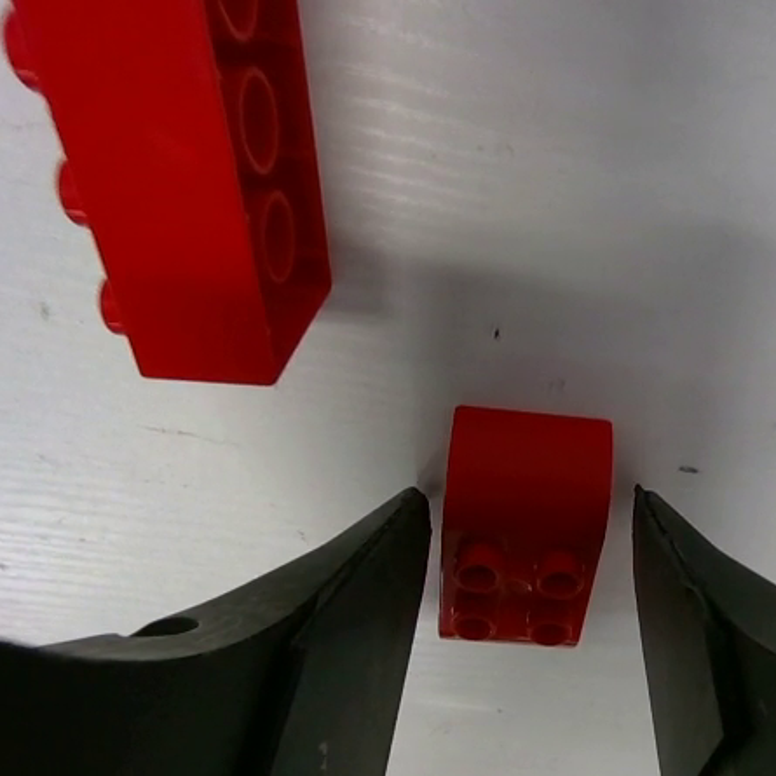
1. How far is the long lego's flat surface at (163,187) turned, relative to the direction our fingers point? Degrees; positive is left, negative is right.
-3
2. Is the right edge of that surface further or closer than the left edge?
Closer
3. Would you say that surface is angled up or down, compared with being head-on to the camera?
Down
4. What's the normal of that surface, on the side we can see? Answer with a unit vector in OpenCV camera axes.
x=-0.15, y=0.56, z=-0.81
